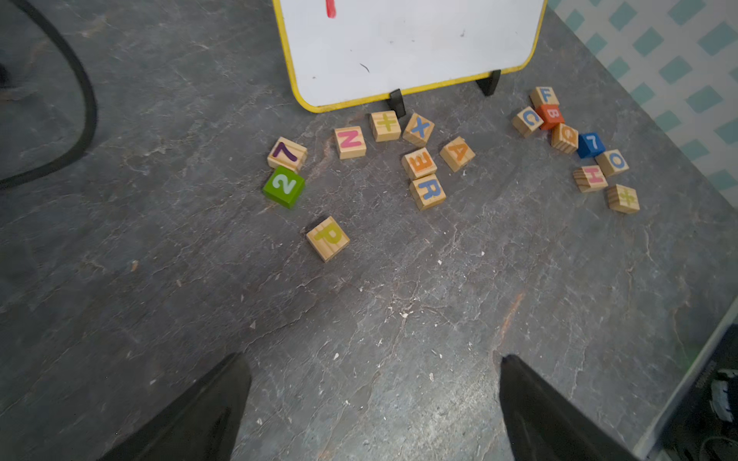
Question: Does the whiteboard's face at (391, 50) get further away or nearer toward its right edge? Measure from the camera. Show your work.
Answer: Normal (right, down, forward): [0.44, 0.53, -0.72]
Result: Further away.

